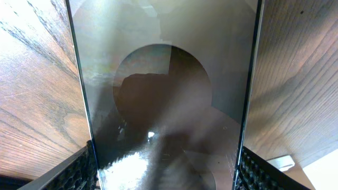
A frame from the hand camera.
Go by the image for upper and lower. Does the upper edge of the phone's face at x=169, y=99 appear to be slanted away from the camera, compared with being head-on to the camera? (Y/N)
N
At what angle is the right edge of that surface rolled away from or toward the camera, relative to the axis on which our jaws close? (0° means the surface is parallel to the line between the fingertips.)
toward by 2 degrees
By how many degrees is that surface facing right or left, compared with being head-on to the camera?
left by 2 degrees
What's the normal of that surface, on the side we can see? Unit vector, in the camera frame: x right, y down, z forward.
x=-0.04, y=0.32, z=-0.95
